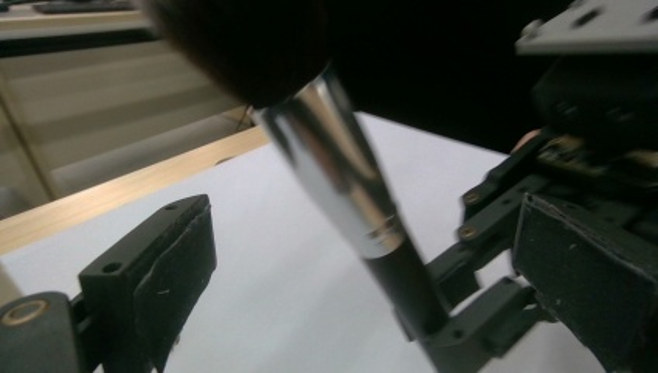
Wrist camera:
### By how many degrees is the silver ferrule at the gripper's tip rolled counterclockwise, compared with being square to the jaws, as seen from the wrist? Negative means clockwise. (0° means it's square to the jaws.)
27

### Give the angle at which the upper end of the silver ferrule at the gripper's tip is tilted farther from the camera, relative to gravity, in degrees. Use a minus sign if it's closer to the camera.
-5

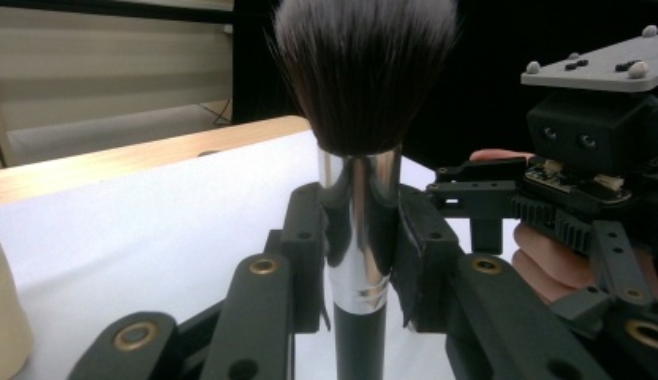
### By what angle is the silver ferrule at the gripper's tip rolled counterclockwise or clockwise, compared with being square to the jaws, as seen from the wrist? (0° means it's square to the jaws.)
3 deg CCW

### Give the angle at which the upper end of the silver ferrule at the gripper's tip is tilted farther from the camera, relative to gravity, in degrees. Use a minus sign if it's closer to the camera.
3

